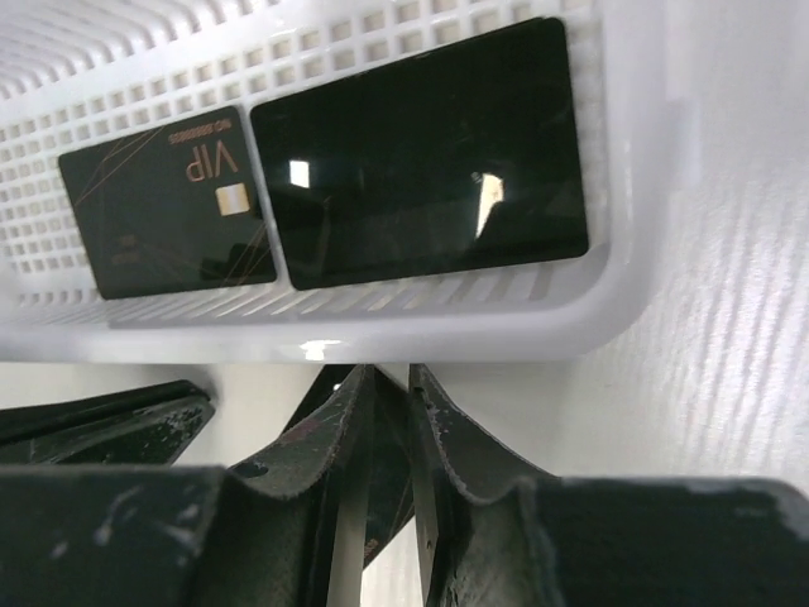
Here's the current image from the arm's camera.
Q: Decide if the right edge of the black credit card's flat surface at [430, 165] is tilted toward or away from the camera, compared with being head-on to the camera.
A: toward
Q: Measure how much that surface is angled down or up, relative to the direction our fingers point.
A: up by 37 degrees
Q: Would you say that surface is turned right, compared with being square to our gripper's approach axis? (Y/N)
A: N
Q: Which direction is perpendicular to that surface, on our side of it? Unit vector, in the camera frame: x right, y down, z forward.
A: x=-0.36, y=0.20, z=-0.91
